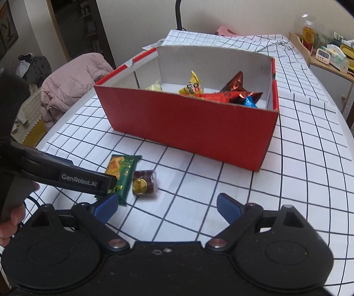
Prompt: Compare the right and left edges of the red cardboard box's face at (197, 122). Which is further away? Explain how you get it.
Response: Normal (right, down, forward): [-0.44, 0.75, -0.50]
Result: left

